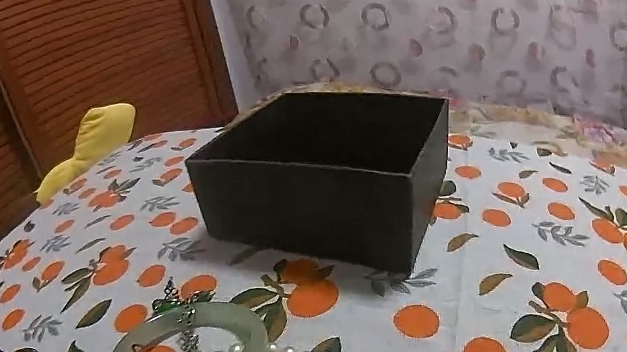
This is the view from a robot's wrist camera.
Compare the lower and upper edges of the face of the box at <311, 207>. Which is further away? The lower edge
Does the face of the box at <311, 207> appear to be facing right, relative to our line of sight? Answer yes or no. No
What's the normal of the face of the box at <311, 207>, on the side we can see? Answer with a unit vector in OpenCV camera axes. x=-0.41, y=0.47, z=-0.78
